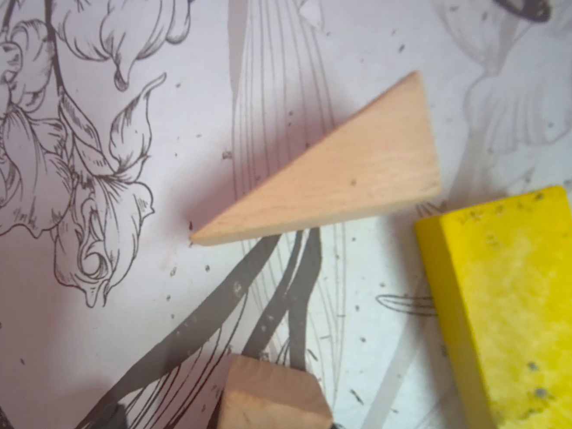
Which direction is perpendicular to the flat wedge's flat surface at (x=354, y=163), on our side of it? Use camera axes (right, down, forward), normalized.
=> [0.08, -0.12, -0.99]
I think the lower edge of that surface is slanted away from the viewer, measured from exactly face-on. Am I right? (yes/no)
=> no
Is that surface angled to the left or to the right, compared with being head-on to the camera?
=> to the right
